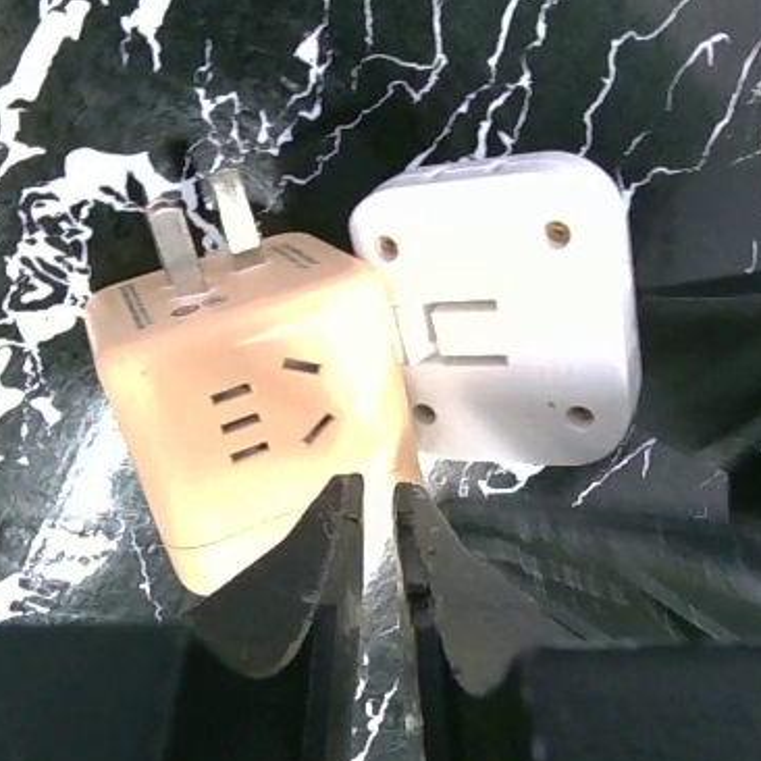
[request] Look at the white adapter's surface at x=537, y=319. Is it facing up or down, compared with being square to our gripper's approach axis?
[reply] up
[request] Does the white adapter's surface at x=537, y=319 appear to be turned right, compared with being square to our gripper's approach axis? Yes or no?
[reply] no
